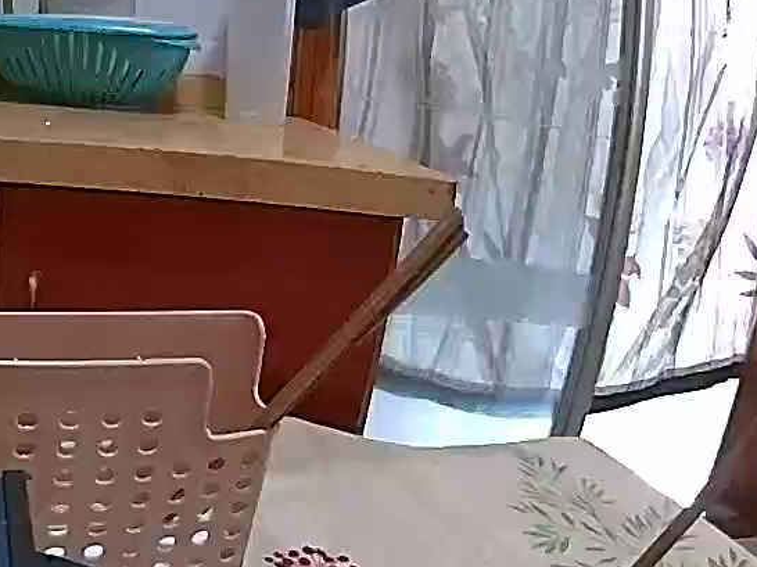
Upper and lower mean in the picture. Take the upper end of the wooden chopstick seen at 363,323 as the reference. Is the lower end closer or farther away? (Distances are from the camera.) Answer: farther away
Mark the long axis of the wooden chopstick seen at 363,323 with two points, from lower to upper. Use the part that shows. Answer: 259,424 and 462,217
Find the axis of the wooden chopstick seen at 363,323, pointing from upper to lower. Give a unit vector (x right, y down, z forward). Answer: [-0.70, 0.70, 0.15]
